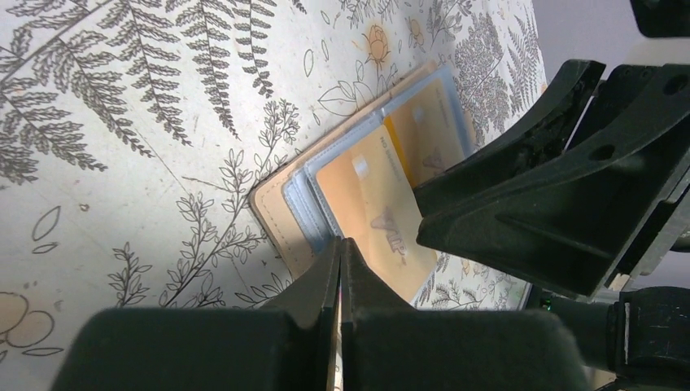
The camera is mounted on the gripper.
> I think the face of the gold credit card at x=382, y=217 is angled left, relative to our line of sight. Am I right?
No
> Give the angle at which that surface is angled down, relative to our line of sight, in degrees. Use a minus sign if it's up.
-2
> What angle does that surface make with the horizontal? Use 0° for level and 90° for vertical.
3 degrees
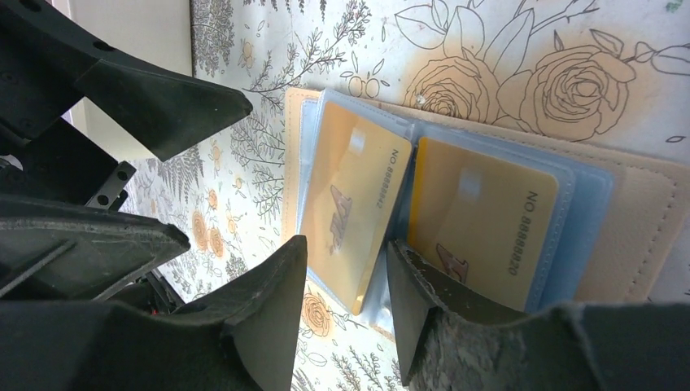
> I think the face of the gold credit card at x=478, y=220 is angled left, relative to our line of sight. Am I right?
Yes
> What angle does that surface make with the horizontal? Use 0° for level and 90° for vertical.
3 degrees
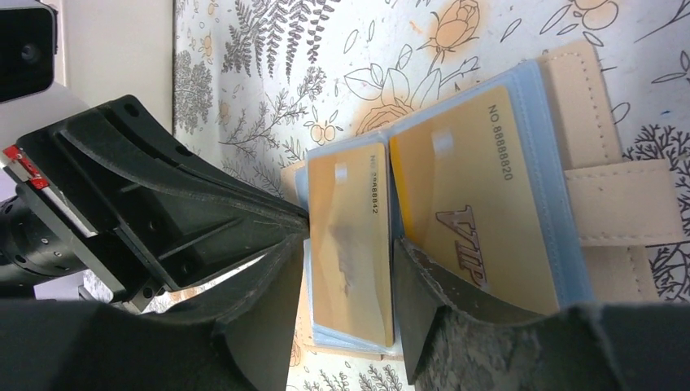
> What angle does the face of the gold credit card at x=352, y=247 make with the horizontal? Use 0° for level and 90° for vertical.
2 degrees
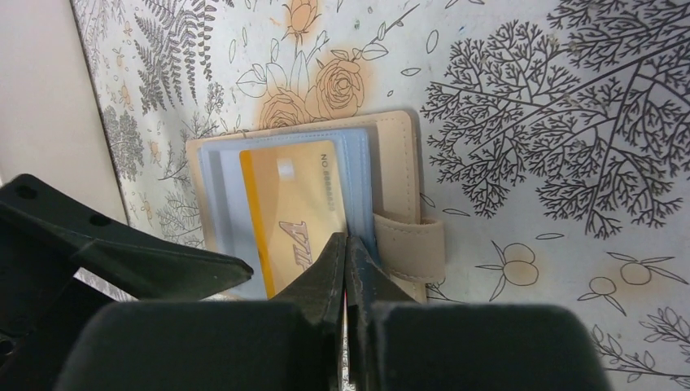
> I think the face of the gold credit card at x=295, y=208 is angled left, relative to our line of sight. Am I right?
Yes
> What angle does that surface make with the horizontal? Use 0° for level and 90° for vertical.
3 degrees
